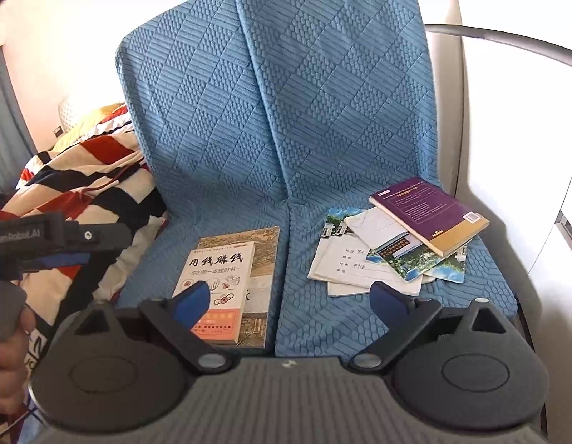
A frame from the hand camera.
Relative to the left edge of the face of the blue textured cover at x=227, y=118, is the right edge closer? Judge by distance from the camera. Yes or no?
Yes.
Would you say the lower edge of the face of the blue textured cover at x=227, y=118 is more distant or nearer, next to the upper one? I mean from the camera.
More distant.
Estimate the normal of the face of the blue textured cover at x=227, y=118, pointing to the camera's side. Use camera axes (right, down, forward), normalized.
x=-0.16, y=0.57, z=-0.81
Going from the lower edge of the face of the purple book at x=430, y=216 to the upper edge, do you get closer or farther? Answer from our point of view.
Farther.
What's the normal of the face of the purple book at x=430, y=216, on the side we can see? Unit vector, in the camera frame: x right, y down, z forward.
x=-0.20, y=-0.78, z=-0.60
